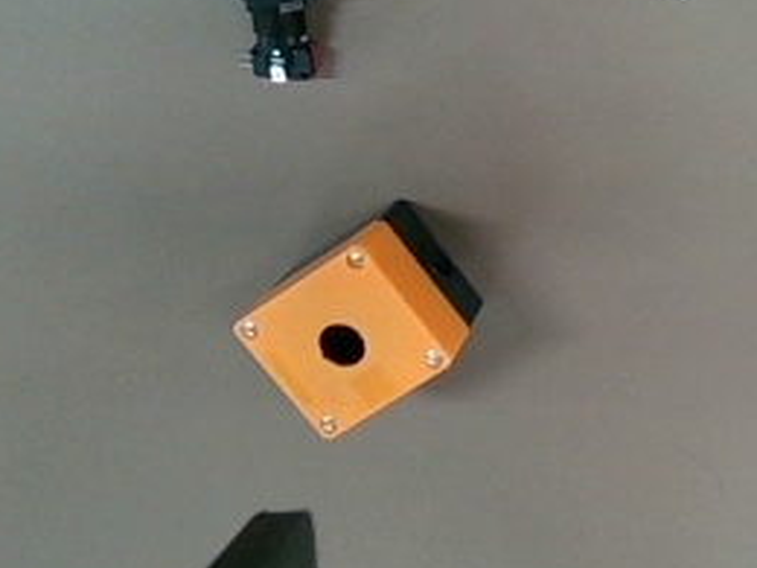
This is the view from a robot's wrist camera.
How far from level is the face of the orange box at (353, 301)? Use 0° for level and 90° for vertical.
0 degrees
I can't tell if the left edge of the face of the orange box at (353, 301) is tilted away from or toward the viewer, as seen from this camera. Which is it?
Away
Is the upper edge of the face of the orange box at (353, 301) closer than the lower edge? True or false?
True
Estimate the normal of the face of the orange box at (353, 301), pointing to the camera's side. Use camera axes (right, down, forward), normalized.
(-0.32, 0.41, -0.85)
